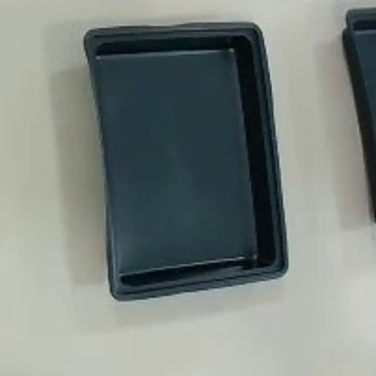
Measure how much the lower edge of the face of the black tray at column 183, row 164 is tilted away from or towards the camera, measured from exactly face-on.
towards by 3 degrees

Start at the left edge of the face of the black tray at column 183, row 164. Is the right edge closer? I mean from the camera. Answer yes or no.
no

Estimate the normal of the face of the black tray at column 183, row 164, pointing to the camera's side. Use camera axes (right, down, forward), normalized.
[0.36, -0.01, -0.93]

